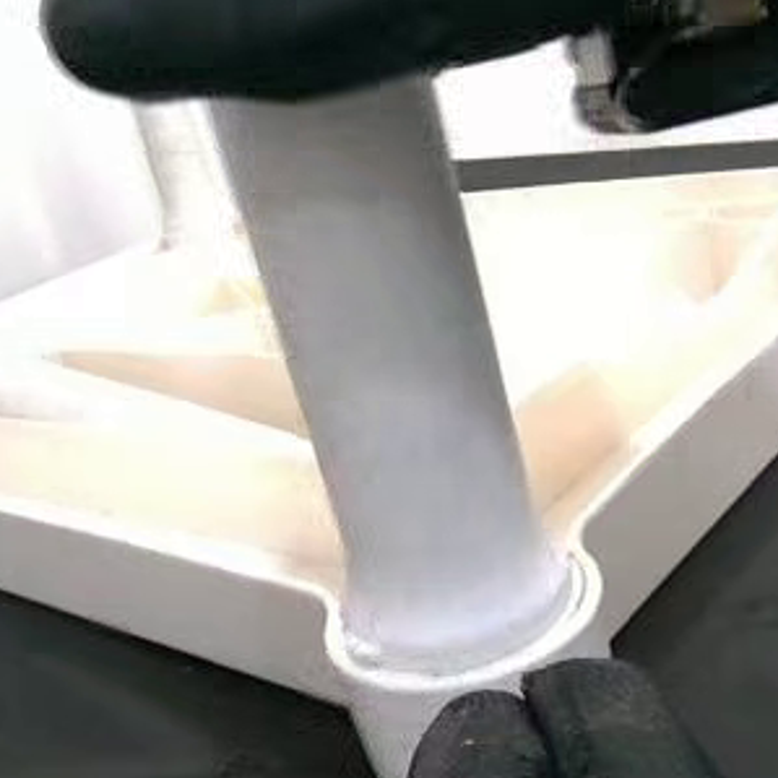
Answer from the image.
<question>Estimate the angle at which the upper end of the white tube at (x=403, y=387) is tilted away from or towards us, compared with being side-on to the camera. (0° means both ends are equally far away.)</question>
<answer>15° towards</answer>
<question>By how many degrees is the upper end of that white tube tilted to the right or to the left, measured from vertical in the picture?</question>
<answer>15° left</answer>
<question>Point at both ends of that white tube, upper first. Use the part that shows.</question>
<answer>(x=322, y=74) and (x=476, y=667)</answer>
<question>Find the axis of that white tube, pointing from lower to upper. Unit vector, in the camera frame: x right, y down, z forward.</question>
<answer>(-0.25, -0.94, -0.24)</answer>
